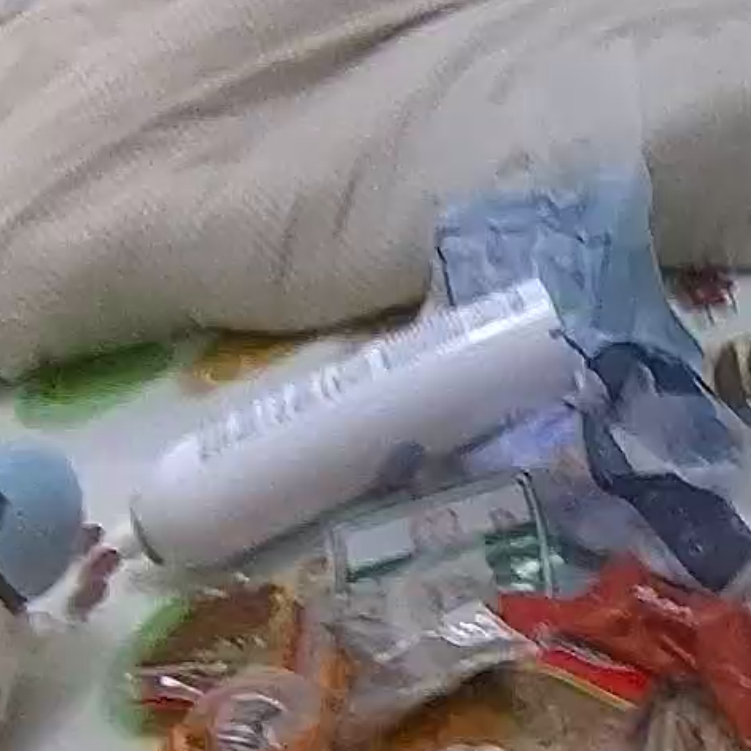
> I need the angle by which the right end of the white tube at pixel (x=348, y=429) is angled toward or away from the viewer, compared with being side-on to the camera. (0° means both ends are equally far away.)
4 degrees toward the viewer
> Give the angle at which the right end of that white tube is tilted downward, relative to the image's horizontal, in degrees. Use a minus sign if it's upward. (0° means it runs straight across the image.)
-27
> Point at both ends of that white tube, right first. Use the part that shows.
(x=567, y=325) and (x=139, y=545)
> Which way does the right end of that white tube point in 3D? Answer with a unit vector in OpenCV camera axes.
(0.92, -0.39, -0.03)
